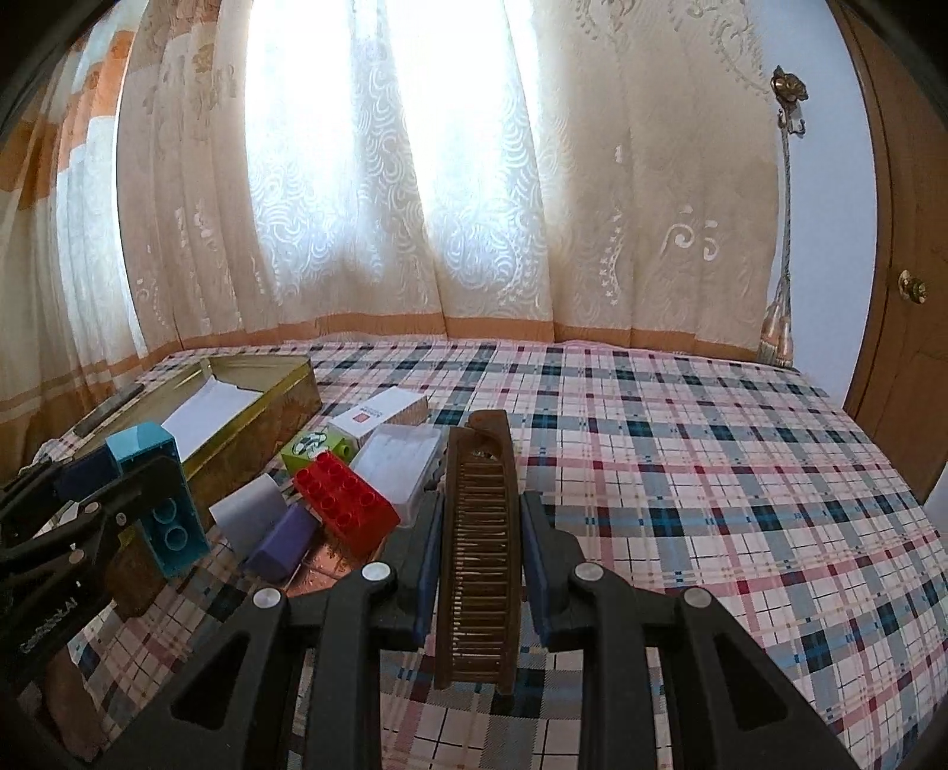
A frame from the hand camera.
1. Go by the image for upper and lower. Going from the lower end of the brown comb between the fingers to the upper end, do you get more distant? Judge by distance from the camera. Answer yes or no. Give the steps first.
Ends: upper (x=480, y=410); lower (x=477, y=694)
Axis, lower to upper (right, down, forward): [0.02, -0.76, 0.65]
Result: Yes.
